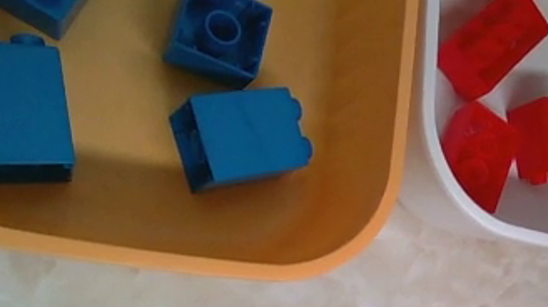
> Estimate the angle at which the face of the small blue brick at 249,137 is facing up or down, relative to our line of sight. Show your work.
Normal (right, down, forward): [0.33, -0.21, -0.92]
Result: 14 degrees up.
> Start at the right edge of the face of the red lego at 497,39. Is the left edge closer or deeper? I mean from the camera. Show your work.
Normal (right, down, forward): [0.29, -0.16, -0.94]
Result: Closer.
